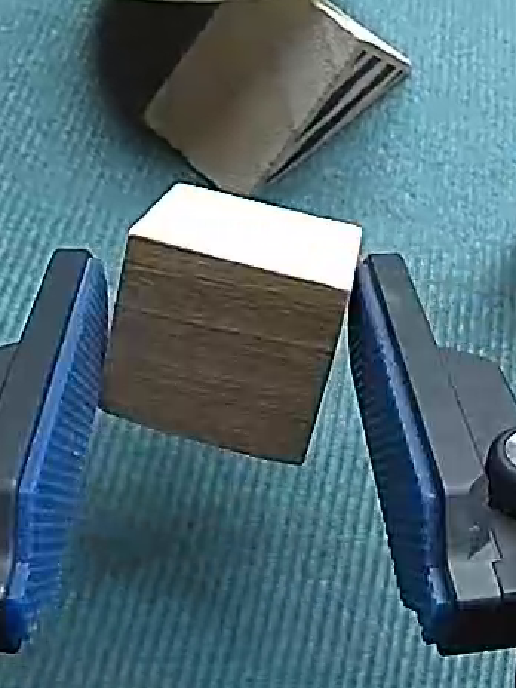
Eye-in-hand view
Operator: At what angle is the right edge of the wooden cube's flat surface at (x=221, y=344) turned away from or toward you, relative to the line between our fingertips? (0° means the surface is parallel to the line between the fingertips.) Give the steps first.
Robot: Normal (right, down, forward): x=-0.17, y=0.39, z=-0.91
Line between the fingertips: x=1.00, y=-0.01, z=0.06
Result: 13° toward.
